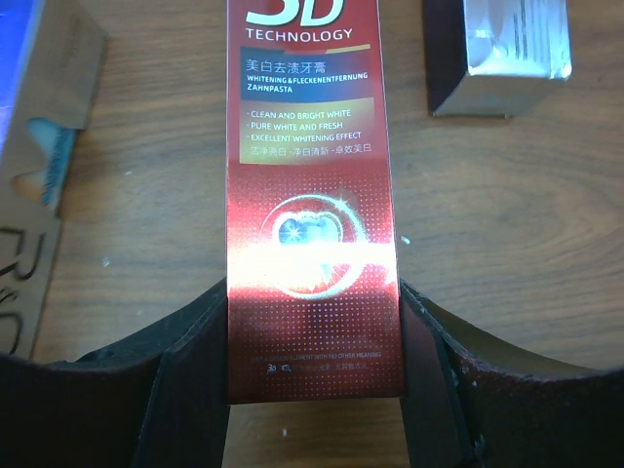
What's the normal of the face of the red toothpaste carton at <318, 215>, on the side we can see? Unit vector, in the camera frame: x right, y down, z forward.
x=0.01, y=-0.18, z=-0.98

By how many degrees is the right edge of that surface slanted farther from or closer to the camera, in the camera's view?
Farther from the camera by 1°

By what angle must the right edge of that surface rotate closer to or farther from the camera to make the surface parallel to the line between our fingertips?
Turn it closer to the camera by 2°

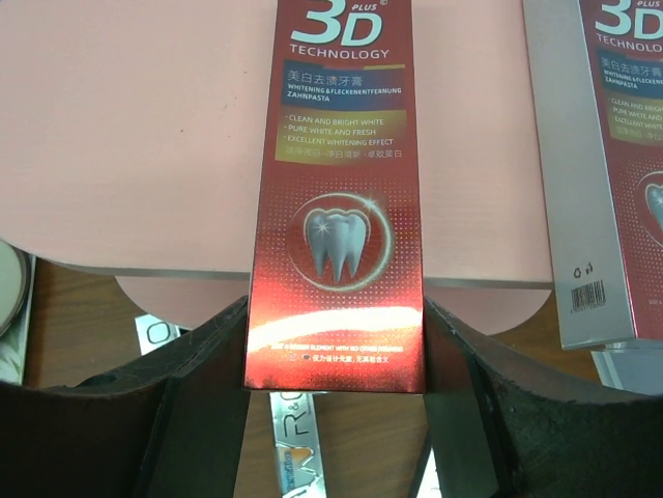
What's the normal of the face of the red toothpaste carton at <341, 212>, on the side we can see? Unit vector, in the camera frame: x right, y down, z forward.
x=0.05, y=-0.29, z=-0.96

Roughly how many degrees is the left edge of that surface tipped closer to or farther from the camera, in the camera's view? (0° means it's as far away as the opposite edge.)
Closer to the camera by 4°

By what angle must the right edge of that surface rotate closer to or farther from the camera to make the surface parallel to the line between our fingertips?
Turn it closer to the camera by 4°

